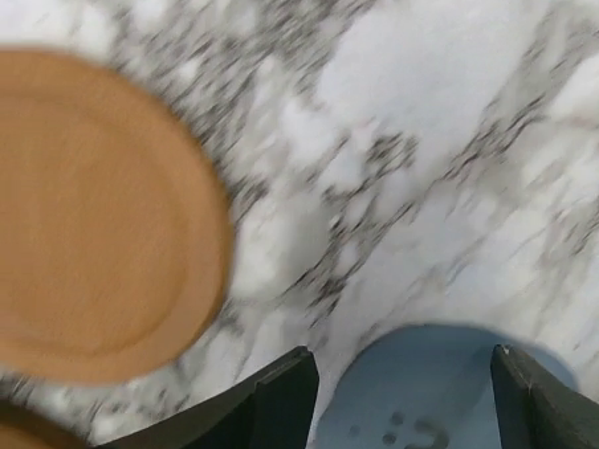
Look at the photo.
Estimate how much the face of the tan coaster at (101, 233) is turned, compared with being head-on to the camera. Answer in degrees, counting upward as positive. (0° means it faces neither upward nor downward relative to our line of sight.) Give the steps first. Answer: Normal (right, down, forward): x=-0.20, y=0.20, z=-0.96
Result: -15
